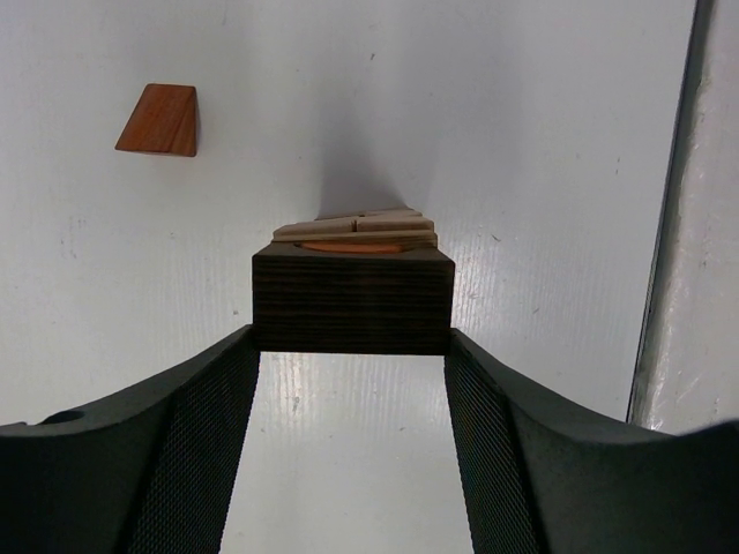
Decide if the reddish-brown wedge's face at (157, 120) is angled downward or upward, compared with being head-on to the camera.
Up.
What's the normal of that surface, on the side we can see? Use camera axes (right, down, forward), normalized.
(0.08, -0.55, -0.83)
